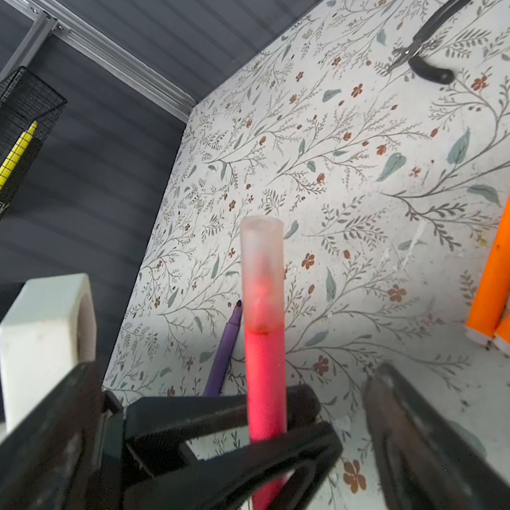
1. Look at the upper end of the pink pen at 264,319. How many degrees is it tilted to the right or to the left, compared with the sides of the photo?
2° left
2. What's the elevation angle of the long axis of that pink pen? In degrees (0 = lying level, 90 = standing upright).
34°
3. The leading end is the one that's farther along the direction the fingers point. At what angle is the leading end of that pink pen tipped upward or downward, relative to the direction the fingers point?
74° up
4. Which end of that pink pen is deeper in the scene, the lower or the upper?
lower
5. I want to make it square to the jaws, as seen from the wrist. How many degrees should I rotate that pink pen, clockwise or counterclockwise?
turn it 3° CW
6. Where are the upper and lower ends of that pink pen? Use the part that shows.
261,216 and 267,442
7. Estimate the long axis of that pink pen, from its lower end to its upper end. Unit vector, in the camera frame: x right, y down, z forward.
x=-0.03, y=-0.92, z=-0.38
